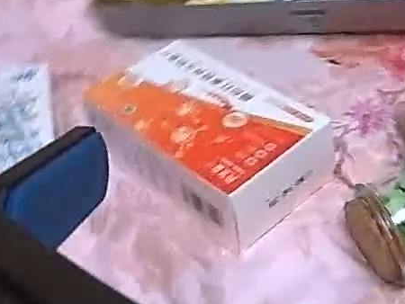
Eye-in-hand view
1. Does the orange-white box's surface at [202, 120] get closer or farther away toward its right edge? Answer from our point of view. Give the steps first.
Normal (right, down, forward): (-0.13, -0.74, -0.66)
Result: closer
